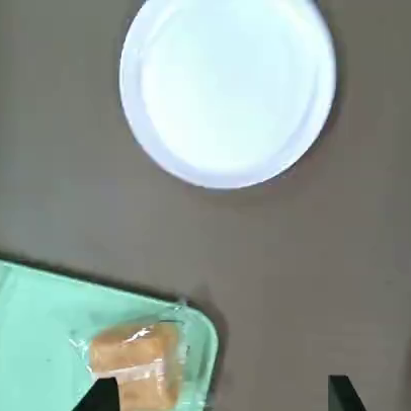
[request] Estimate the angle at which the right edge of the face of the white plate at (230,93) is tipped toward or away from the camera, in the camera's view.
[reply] 8° toward.
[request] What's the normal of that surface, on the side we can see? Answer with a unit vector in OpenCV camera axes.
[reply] x=-0.19, y=0.05, z=-0.98
